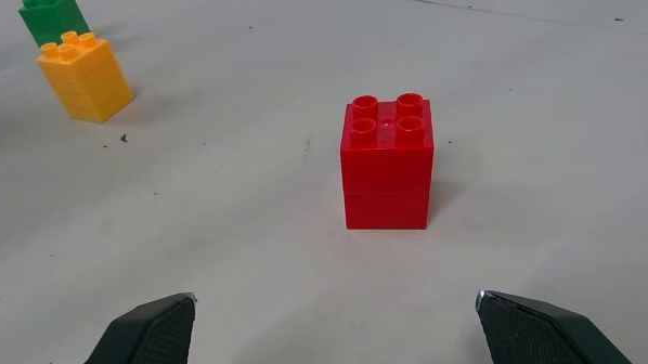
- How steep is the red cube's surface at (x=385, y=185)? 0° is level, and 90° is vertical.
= 86°.
